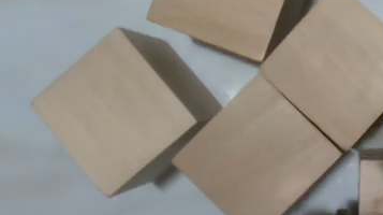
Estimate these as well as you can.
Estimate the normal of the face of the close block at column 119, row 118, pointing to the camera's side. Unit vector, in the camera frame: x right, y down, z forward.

[-0.33, 0.01, -0.95]

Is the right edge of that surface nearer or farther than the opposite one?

Nearer.

